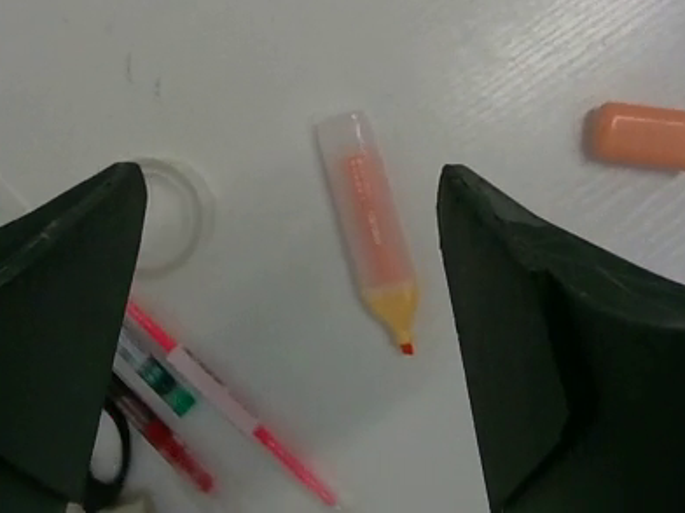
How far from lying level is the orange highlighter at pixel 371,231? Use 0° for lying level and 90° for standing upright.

3 degrees.

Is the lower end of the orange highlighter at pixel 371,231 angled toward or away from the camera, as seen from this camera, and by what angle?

3 degrees away from the camera.

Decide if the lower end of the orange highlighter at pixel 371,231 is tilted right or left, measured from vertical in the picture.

Right.

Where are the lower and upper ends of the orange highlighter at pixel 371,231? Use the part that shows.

410,354 and 334,116

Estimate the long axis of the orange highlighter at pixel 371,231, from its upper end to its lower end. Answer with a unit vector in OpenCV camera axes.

[0.30, 0.95, 0.07]

